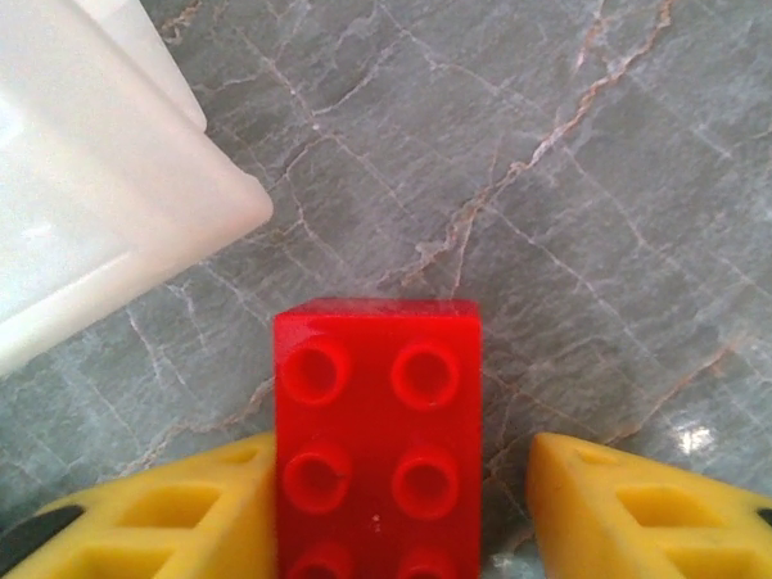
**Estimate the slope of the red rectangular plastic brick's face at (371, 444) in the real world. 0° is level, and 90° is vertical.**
3 degrees

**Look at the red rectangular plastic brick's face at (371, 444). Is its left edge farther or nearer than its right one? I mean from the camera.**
farther

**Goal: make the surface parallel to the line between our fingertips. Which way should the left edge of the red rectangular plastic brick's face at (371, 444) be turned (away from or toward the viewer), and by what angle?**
turn it 3 degrees toward the viewer

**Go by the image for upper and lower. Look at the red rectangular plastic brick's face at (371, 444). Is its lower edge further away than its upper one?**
yep

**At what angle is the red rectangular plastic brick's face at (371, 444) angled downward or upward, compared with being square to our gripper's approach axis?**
22 degrees up

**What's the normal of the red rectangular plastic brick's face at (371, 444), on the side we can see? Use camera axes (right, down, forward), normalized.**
x=-0.11, y=0.12, z=-0.99

